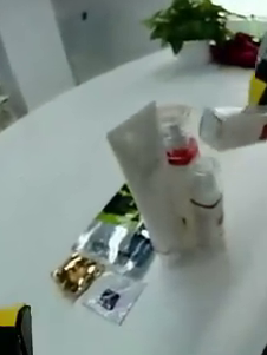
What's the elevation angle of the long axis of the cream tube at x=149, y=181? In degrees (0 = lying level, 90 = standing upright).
86°.

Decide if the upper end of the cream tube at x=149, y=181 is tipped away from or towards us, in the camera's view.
Towards.

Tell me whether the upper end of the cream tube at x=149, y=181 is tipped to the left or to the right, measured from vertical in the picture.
Left.

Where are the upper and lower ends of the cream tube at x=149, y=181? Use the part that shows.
x=126, y=110 and x=173, y=252

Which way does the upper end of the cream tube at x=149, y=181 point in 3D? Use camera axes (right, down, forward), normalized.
[-0.29, -0.80, -0.52]

